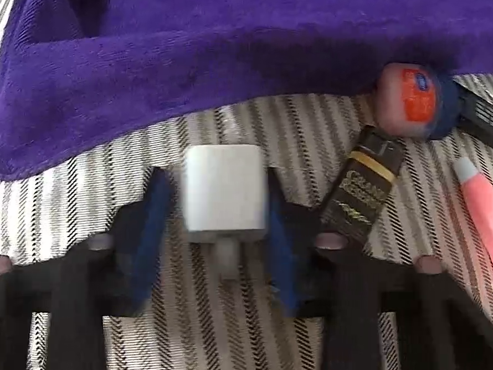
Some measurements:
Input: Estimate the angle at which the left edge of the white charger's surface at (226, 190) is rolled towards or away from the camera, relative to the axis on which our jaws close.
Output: Towards the camera by 1°.
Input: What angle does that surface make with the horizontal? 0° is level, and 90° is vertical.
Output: 6°.
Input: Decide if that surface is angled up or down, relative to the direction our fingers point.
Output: Up.
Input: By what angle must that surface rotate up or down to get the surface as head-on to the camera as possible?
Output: Turn it down by 11°.
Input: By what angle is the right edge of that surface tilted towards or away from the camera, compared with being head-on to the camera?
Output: Away from the camera by 4°.
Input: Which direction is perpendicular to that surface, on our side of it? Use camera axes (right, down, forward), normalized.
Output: x=0.12, y=-0.21, z=-0.97
